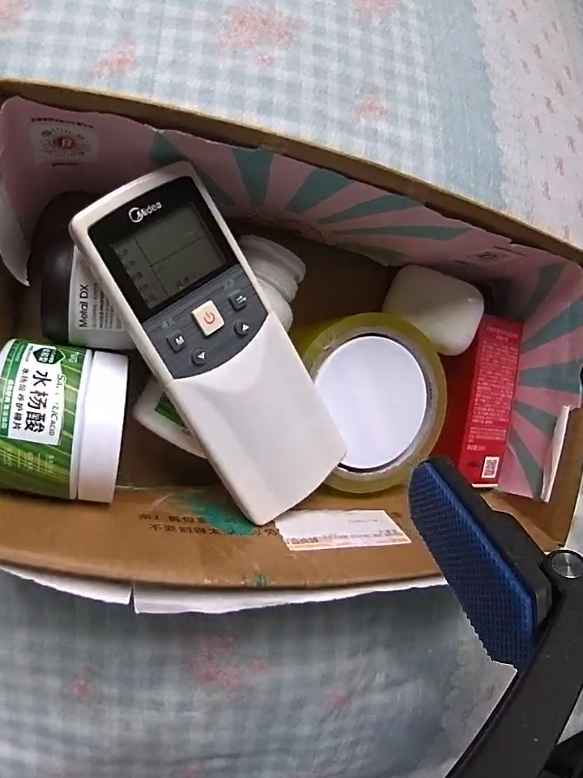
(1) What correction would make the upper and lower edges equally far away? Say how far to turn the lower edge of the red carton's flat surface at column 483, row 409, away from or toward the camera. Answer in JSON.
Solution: {"turn": "toward", "degrees": 8}
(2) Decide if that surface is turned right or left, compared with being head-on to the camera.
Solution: right
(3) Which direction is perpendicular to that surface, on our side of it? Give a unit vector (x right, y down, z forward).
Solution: [0.30, 0.08, -0.95]
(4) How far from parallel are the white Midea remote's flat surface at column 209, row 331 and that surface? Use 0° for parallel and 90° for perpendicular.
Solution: 11 deg
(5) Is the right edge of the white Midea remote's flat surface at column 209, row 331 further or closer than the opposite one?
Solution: further
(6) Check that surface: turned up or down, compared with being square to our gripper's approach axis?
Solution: up
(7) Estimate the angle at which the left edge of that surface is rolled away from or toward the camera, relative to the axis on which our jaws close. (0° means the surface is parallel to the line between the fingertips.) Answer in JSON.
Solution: {"direction": "toward", "degrees": 14}
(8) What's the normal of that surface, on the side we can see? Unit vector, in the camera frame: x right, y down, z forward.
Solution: [0.43, 0.19, -0.88]
